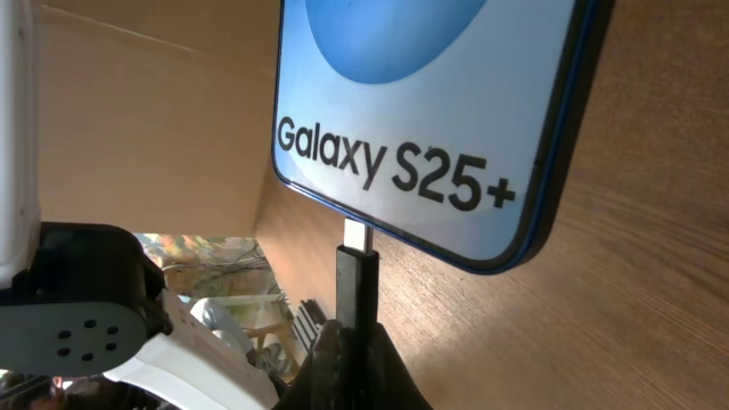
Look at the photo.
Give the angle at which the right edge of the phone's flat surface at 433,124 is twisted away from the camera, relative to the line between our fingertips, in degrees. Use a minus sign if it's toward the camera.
-46
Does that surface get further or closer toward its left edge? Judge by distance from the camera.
further
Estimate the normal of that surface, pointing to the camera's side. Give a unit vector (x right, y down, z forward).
(-0.72, 0.06, -0.69)
